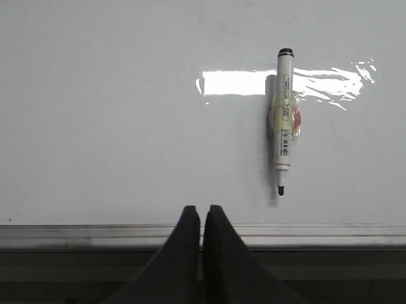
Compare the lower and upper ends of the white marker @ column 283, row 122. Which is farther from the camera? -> Upper
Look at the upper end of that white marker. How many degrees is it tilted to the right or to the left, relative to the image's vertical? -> Right by 2°
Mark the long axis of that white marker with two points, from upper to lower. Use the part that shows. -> column 286, row 48 and column 281, row 195
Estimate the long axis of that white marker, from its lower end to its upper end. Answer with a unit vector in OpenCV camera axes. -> x=0.09, y=-0.98, z=0.19
